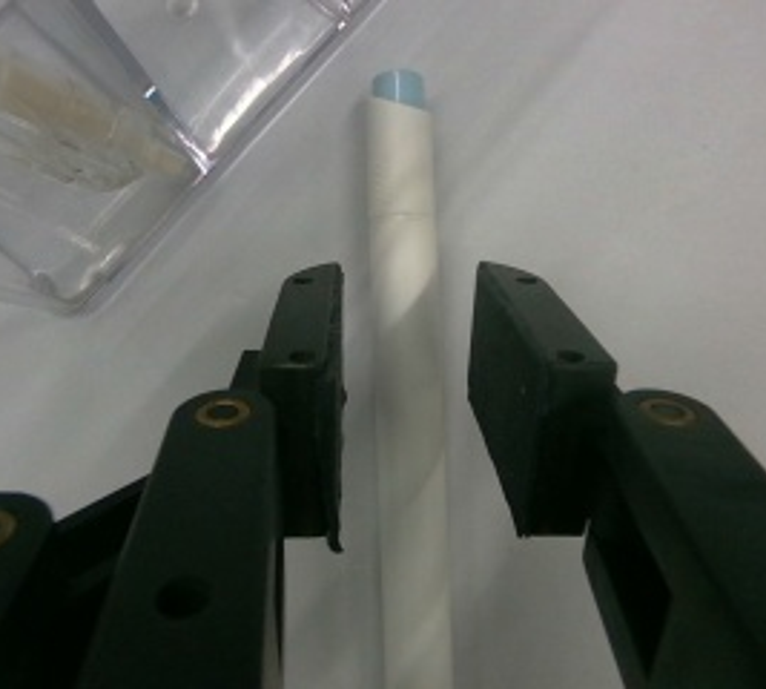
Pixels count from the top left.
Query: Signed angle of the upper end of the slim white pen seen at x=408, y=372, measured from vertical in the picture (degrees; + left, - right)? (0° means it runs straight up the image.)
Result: 2
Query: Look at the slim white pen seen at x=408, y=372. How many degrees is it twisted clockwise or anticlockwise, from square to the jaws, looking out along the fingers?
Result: anticlockwise by 2°
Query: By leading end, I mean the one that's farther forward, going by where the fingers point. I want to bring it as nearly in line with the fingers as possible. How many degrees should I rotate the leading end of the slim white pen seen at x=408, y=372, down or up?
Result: turn it down by 71°
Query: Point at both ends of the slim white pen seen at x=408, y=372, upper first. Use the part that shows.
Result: x=398, y=70 and x=418, y=687
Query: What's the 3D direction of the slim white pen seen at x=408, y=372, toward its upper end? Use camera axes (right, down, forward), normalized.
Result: [-0.03, -1.00, 0.03]
